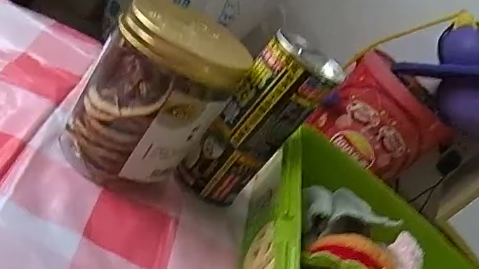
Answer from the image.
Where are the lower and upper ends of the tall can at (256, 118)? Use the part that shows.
(199, 195) and (315, 45)

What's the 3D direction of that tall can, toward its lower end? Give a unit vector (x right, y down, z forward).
(-0.54, 0.75, 0.39)

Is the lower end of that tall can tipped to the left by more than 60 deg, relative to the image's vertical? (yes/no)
no

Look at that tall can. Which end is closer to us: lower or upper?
the upper end

